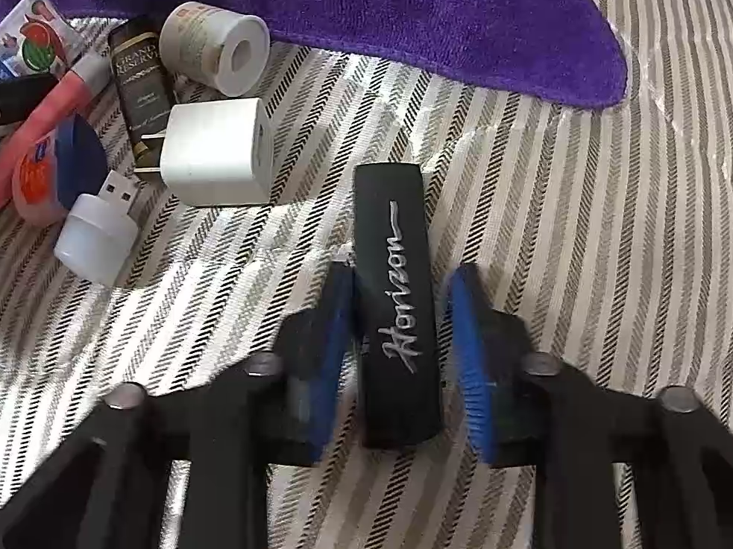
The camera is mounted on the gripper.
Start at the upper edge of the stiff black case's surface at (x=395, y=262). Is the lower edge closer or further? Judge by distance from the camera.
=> Closer
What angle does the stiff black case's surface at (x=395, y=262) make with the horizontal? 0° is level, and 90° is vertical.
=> 3 deg
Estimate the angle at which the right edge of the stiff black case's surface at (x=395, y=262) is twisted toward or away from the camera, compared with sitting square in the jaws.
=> Away from the camera by 1 deg
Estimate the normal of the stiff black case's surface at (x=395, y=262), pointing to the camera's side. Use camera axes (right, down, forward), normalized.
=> x=-0.05, y=-0.32, z=-0.95
